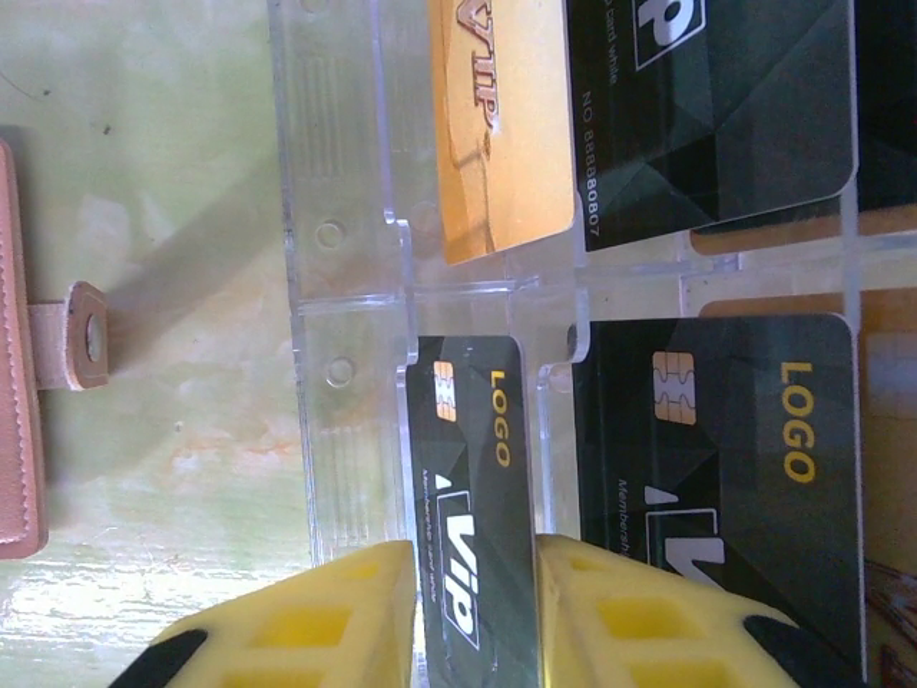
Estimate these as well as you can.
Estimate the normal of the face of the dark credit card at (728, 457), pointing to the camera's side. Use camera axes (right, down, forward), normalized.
x=-0.91, y=0.07, z=-0.41
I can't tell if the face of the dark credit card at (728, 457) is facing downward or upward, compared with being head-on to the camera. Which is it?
down
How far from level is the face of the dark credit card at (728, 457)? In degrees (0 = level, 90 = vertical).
70 deg
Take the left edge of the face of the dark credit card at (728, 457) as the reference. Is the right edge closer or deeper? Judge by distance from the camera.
closer
